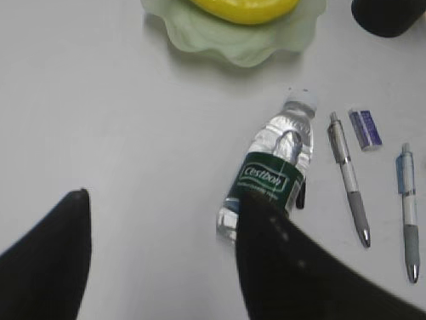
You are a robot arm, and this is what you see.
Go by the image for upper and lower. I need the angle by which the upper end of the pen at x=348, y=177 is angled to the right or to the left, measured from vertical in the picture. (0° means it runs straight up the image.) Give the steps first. Ends: upper x=330, y=113; lower x=368, y=247
Result: Left by 16°.
